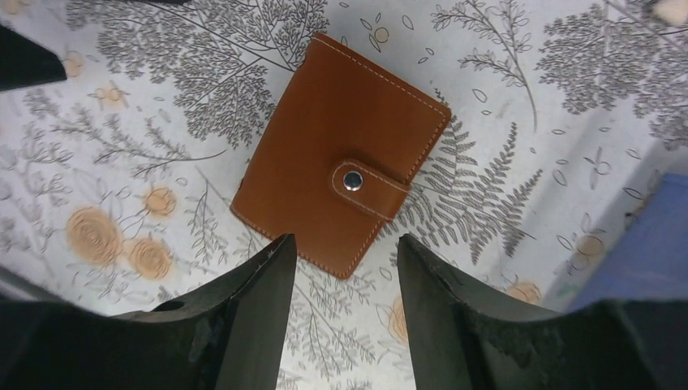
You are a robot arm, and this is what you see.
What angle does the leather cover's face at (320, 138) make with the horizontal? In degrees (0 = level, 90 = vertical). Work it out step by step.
Normal (right, down, forward): x=-0.10, y=0.20, z=-0.98
Up: x=-0.14, y=0.19, z=-0.97
Result: 2 degrees

